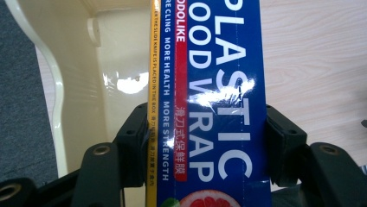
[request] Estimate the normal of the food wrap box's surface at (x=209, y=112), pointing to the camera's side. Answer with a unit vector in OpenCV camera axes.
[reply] [0.06, -0.17, -0.98]
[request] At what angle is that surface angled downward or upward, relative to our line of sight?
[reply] Upward by 7 degrees
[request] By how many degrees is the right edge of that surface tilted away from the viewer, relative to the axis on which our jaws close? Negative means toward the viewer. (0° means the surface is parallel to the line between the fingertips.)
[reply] 3
